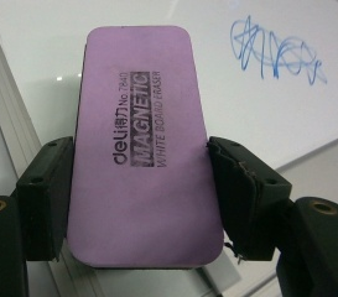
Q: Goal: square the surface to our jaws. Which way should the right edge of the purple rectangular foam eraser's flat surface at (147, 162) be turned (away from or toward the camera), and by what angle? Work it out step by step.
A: Normal (right, down, forward): [0.19, -0.42, -0.89]
Line between the fingertips: [0.98, 0.00, 0.20]
Result: 0°
